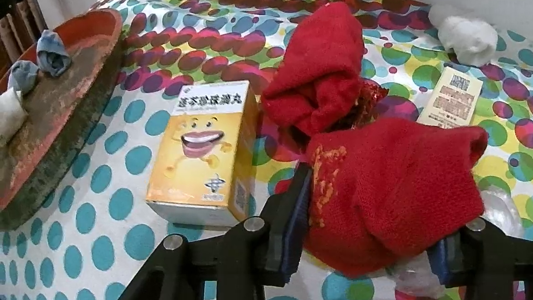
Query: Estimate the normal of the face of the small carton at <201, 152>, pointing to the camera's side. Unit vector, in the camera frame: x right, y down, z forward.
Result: x=-0.21, y=-0.54, z=-0.81
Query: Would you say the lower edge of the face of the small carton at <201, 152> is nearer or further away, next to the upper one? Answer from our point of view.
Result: nearer
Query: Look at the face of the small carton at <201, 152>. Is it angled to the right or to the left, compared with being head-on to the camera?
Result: to the left
